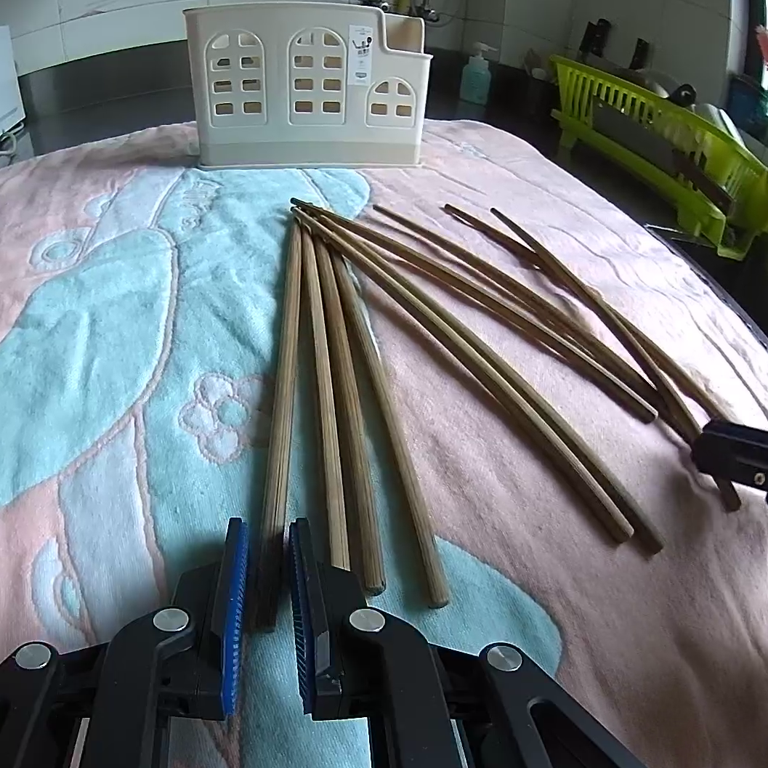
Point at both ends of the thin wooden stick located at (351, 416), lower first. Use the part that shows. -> (374, 595) and (319, 238)
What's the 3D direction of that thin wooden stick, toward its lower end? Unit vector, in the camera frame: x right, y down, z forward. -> [0.17, 0.73, -0.66]
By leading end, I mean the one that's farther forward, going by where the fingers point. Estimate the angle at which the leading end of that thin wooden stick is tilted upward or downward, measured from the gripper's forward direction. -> 36 degrees upward
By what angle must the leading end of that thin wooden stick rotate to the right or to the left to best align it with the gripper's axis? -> 0 degrees
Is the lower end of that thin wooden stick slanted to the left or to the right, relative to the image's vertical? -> To the right
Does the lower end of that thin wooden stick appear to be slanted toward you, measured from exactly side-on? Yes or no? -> Yes
